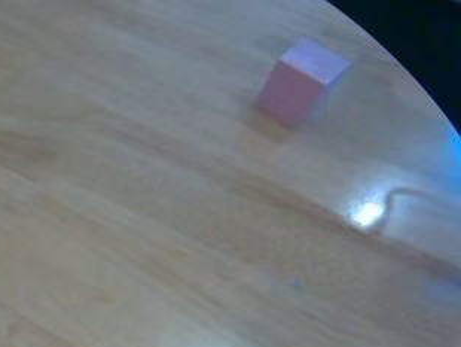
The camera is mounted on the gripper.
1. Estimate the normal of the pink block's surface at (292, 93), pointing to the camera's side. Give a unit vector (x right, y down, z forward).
x=-0.46, y=0.45, z=-0.77
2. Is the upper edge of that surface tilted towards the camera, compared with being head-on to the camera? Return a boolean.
true
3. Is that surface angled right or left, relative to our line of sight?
left
